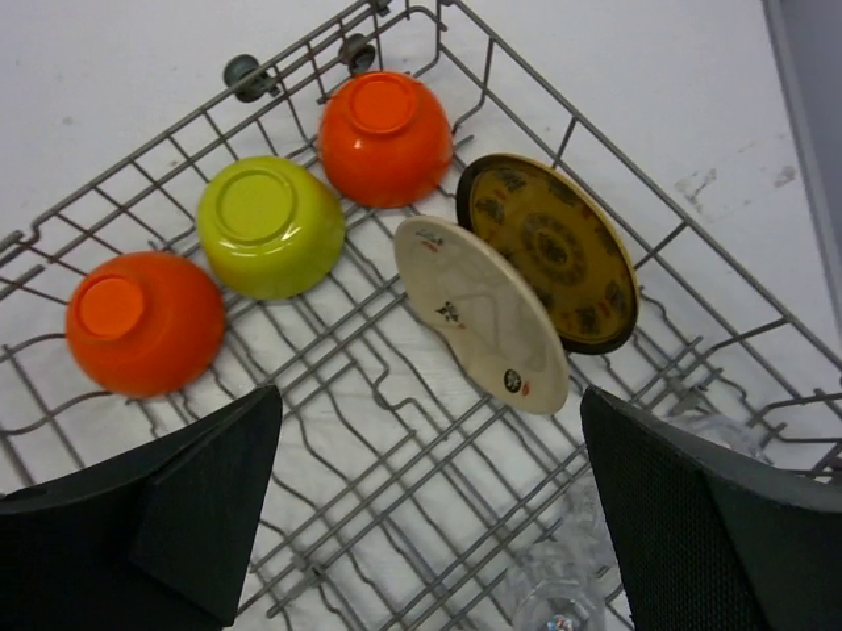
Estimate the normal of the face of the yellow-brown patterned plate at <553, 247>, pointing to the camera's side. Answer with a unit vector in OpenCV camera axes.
(-0.75, 0.57, -0.32)
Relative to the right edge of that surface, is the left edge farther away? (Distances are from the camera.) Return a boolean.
true
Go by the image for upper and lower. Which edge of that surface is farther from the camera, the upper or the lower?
lower
